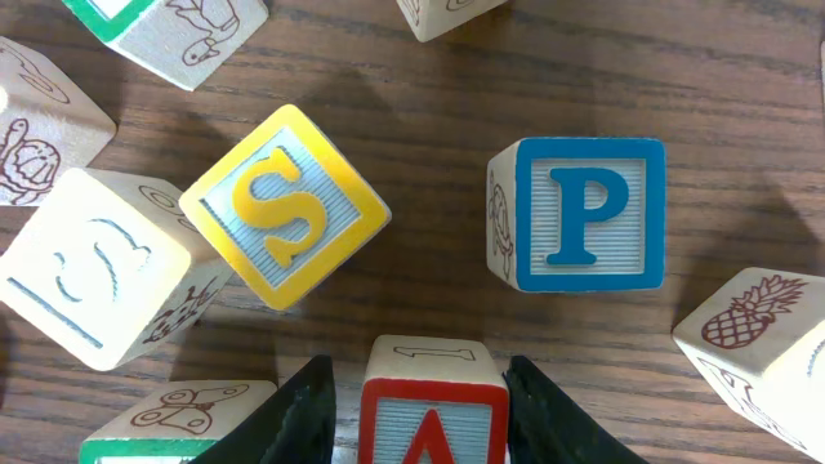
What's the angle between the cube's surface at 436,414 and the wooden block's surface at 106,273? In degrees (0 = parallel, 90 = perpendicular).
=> 4°
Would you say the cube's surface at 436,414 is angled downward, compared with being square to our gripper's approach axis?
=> No
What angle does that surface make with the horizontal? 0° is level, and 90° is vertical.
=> 3°
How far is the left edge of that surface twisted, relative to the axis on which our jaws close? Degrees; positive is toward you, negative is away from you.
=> 0
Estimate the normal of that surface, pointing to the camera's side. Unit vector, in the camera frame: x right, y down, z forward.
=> [-0.02, -0.01, -1.00]
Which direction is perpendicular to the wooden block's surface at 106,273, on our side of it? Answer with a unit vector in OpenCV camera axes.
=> [-0.01, 0.07, -1.00]
